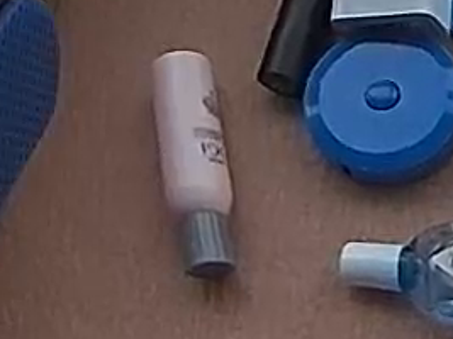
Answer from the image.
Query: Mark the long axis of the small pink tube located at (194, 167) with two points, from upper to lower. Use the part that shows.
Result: (181, 50) and (211, 283)
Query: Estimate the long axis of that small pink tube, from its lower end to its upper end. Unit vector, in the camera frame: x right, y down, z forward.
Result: x=-0.11, y=-0.94, z=0.34
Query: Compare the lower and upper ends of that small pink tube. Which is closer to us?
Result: the lower end
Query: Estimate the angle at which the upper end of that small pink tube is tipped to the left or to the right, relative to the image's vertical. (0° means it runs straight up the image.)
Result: to the left by 7°
